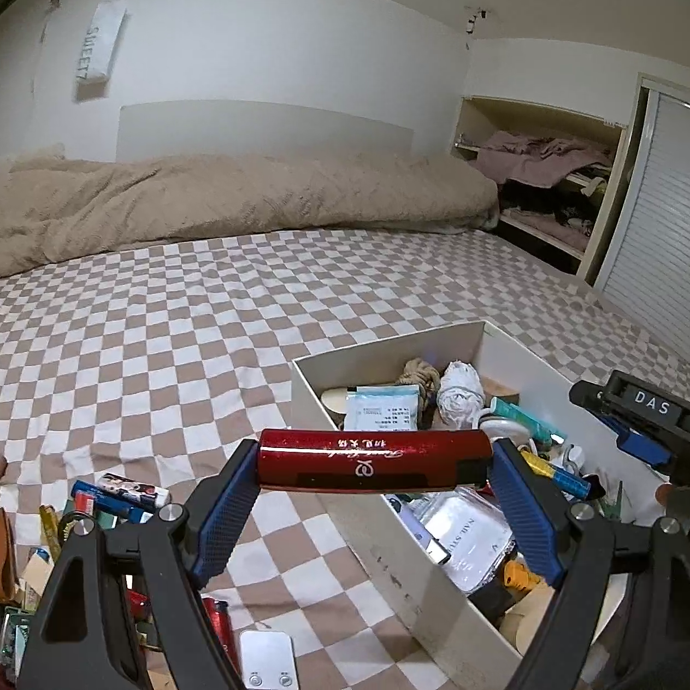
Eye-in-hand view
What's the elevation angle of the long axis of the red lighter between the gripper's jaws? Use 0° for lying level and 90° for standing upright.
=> 9°
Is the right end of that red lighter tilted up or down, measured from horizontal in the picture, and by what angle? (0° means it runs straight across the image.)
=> 0°
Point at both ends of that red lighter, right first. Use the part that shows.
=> (492,457) and (257,458)
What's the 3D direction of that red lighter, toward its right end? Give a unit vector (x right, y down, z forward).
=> x=1.00, y=0.00, z=-0.05
